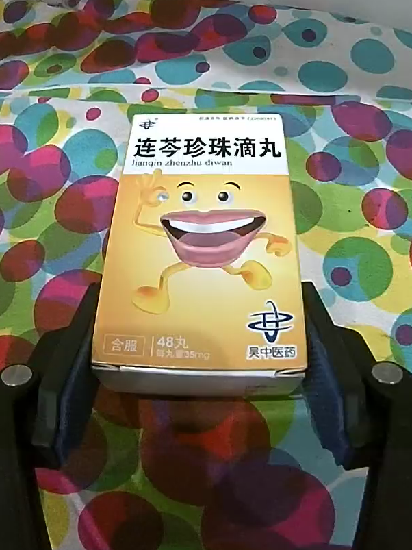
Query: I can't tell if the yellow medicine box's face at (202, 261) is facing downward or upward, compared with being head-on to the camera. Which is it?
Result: Upward
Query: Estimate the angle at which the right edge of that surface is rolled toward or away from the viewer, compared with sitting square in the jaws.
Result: 2° toward the viewer
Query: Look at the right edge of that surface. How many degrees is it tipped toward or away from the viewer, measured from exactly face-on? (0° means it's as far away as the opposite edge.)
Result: 2° toward the viewer
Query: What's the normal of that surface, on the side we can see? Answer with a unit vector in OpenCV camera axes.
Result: [-0.02, -0.43, -0.90]
